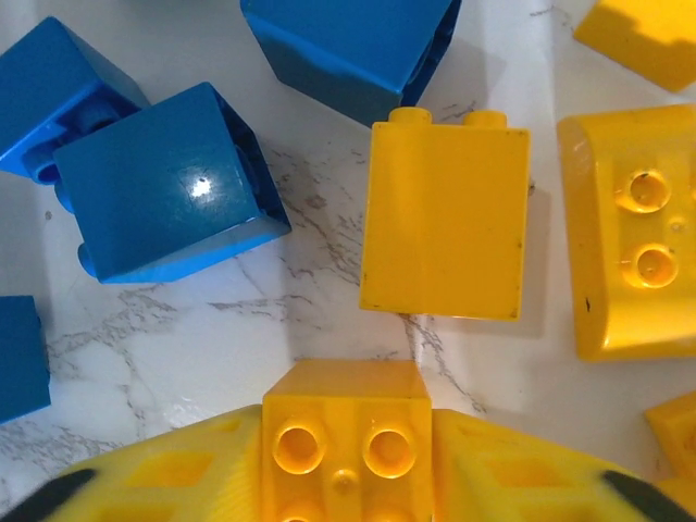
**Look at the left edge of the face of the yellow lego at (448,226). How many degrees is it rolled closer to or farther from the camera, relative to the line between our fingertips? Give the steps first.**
Normal (right, down, forward): x=-0.09, y=-0.07, z=-0.99
Line between the fingertips: x=1.00, y=0.00, z=-0.01
Result: Farther from the camera by 5 degrees

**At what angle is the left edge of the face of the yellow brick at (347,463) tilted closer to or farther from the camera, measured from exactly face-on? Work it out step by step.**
Normal (right, down, forward): x=-0.06, y=-0.09, z=-0.99
Result: Farther from the camera by 4 degrees

